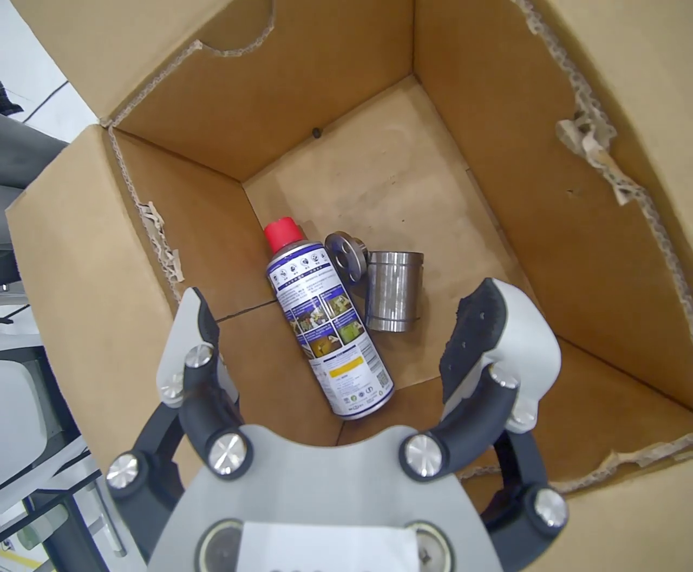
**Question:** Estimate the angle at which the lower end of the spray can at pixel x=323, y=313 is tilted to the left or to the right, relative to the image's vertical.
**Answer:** Right by 26°

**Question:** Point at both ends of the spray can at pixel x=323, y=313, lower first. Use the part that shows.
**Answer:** x=372, y=413 and x=277, y=219

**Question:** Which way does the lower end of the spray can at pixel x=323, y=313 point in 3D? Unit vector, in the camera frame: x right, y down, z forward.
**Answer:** [0.44, 0.90, -0.03]

